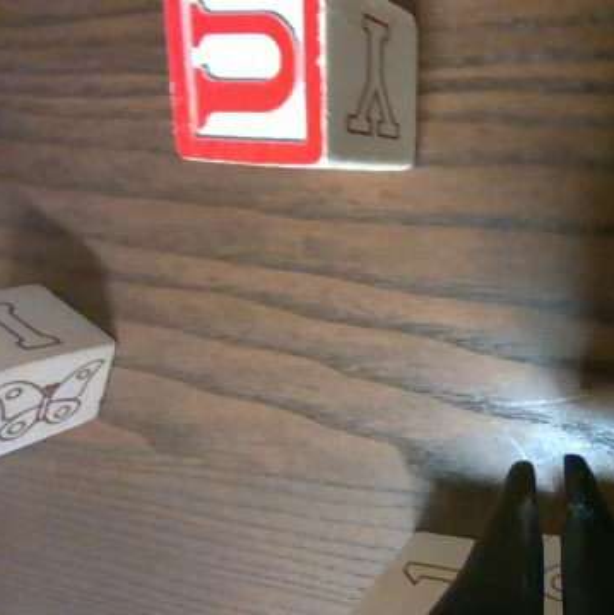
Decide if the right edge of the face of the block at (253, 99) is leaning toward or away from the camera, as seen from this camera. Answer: toward the camera
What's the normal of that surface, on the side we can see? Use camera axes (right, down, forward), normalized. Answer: x=-0.61, y=0.22, z=-0.76
